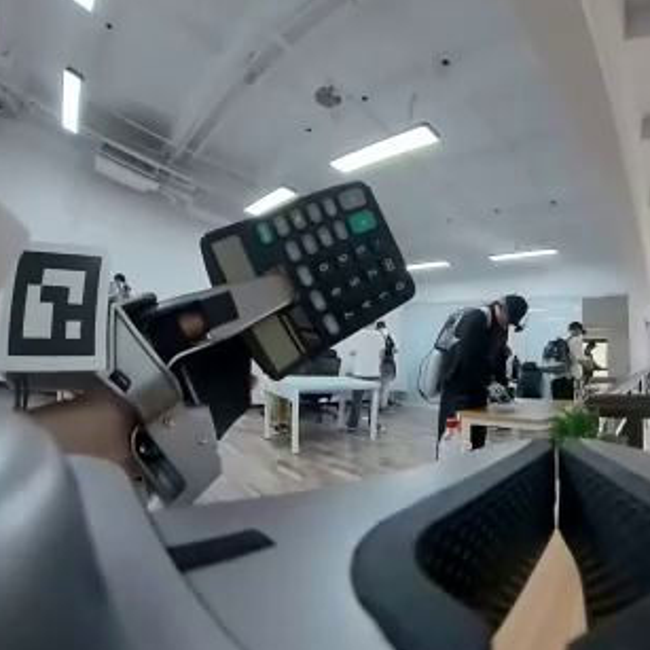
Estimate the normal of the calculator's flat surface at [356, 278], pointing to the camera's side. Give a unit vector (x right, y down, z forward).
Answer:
x=0.26, y=0.09, z=-0.96
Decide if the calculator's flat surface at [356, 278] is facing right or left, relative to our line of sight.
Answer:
Right.
